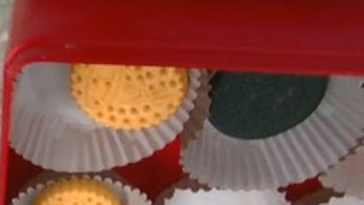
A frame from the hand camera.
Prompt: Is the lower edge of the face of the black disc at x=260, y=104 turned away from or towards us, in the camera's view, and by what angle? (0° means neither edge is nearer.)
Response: away by 39°

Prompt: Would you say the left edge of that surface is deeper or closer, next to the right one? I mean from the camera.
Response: closer

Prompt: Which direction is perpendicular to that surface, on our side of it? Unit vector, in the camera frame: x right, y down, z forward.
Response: (0.24, 0.59, -0.77)

